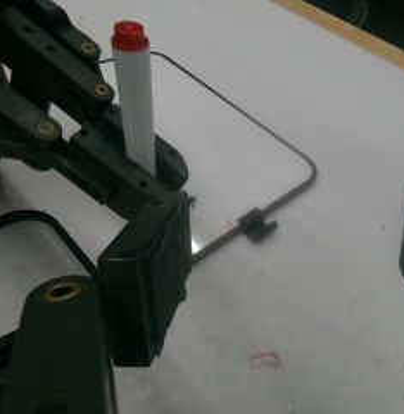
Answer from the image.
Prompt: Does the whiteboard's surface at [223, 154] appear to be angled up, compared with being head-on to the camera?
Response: Yep.

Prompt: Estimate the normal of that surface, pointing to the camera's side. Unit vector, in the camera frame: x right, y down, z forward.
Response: [0.05, -0.67, -0.74]

